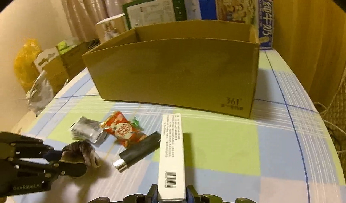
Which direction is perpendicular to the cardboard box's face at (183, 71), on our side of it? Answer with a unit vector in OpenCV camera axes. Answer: (-0.37, 0.59, -0.72)
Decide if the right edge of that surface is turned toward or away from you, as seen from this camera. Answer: toward
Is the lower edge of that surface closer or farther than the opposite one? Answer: farther
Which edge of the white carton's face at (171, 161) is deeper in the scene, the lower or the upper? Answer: upper
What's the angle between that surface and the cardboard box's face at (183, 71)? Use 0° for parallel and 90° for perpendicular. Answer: 83 degrees
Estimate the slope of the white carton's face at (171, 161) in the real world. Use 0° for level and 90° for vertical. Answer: 5 degrees
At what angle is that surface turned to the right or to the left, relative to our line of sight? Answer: 8 degrees left
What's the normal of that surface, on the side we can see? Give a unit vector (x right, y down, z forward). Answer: (-0.11, -0.86, -0.49)
